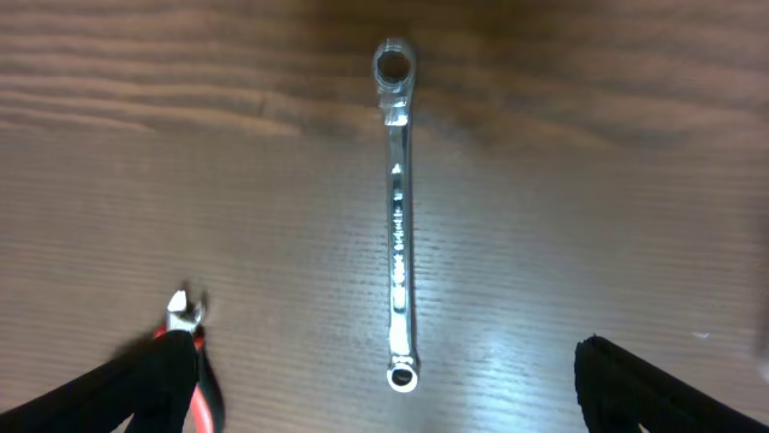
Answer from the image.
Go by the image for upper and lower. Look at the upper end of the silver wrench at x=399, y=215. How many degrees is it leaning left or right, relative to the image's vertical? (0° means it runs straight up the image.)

1° left

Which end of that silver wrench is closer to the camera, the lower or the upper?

upper

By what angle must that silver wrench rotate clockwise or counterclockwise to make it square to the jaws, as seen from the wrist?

turn it 2° clockwise

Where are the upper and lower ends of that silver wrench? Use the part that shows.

x=396, y=38 and x=403, y=391

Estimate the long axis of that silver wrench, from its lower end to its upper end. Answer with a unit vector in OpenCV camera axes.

x=-0.03, y=-0.97, z=-0.24

